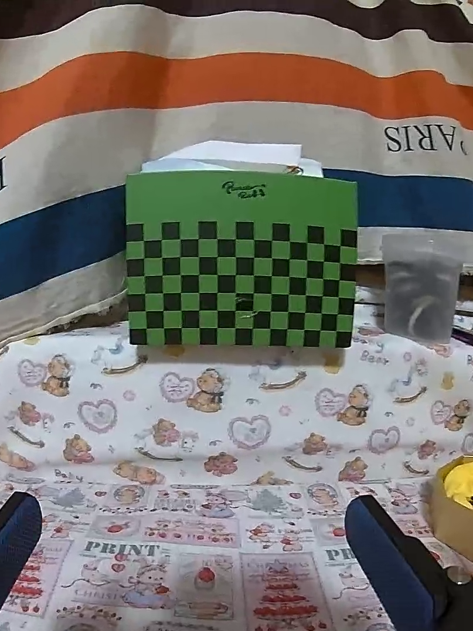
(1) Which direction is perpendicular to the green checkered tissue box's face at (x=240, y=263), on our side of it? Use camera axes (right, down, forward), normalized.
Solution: [0.07, 0.15, -0.99]
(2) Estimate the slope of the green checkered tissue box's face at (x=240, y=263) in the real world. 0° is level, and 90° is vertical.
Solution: 86°.
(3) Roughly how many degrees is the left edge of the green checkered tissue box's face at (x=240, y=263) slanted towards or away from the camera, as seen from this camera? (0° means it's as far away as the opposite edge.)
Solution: Towards by 5°.
